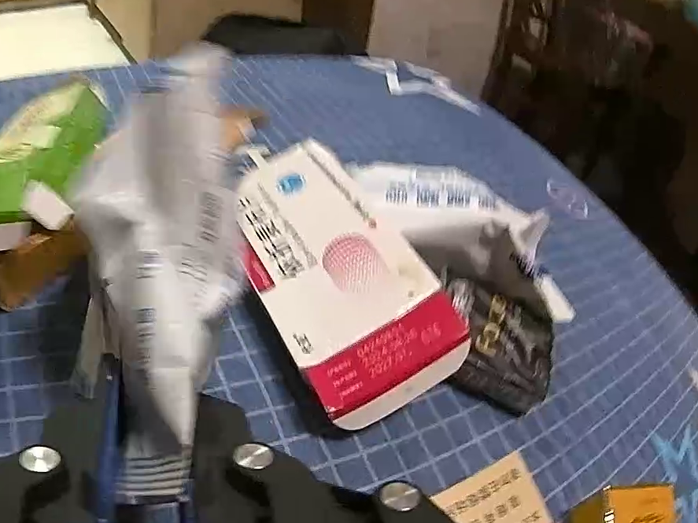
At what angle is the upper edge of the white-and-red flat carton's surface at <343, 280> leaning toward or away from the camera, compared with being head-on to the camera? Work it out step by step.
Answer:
Normal (right, down, forward): [-0.09, -0.56, -0.82]
Result: Away by 32°.
